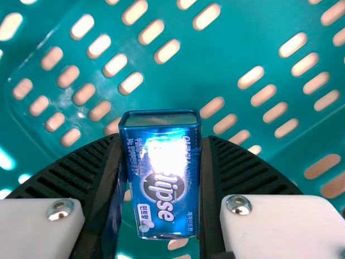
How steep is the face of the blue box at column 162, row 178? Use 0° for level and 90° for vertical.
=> 3 deg
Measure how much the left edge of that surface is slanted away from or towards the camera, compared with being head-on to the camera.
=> away from the camera by 6 deg
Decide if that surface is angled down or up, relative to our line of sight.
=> down
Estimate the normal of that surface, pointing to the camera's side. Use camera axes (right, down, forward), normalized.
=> x=-0.05, y=0.37, z=-0.93
